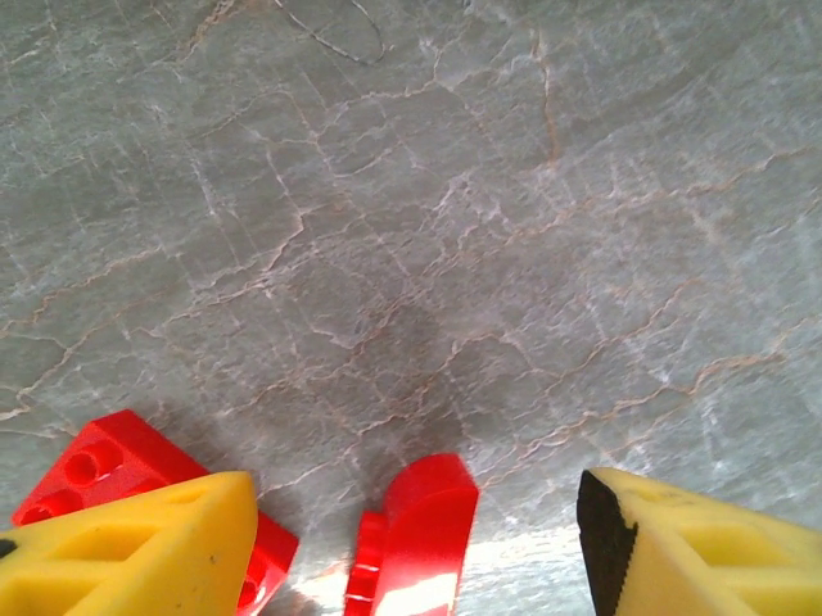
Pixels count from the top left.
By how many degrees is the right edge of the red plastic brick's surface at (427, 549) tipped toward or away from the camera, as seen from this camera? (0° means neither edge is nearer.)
Away by 5°
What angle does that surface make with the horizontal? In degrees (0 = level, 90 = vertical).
5°
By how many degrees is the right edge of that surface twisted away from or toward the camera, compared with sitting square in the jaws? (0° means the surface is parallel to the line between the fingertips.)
Away by 3°
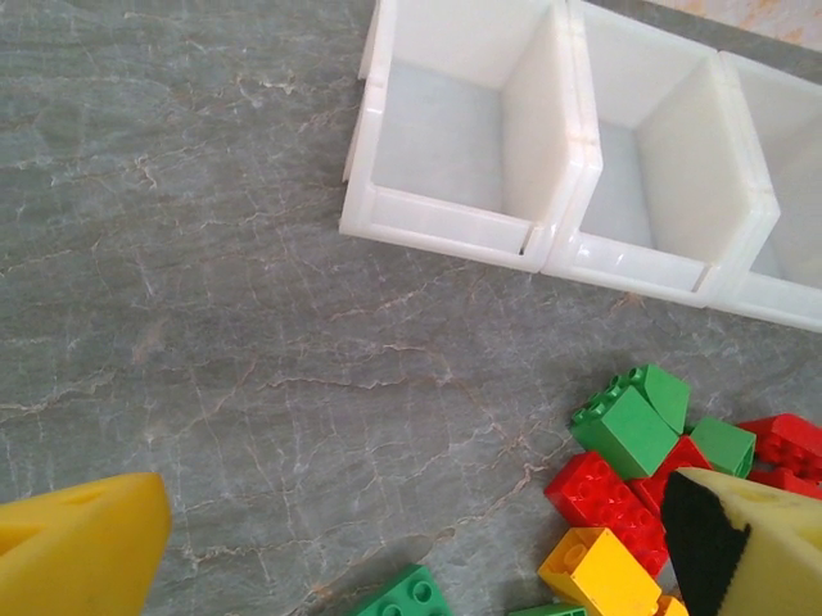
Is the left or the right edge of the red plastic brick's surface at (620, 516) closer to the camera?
Left
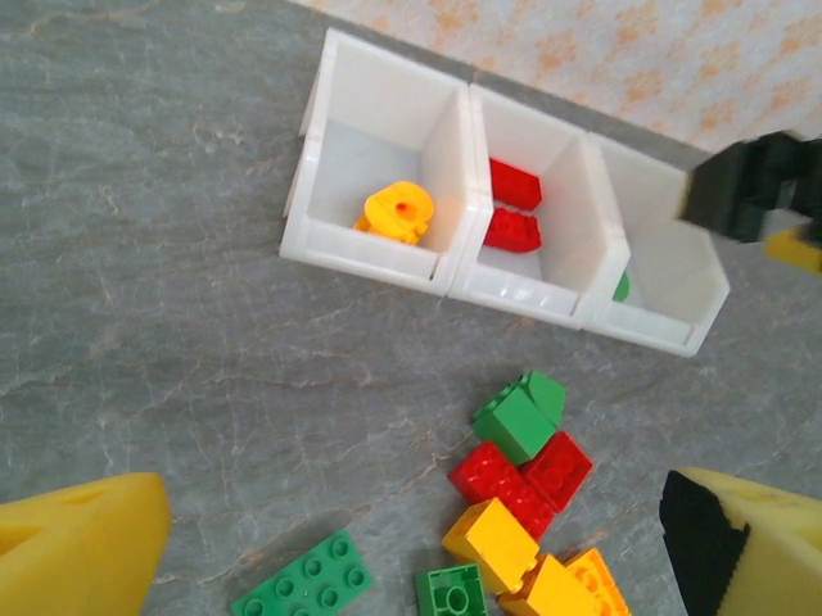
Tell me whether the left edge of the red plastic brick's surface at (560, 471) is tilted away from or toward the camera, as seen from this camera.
Toward
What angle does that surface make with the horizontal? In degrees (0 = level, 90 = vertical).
6°
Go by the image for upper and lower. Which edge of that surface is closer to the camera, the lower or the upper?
Lower
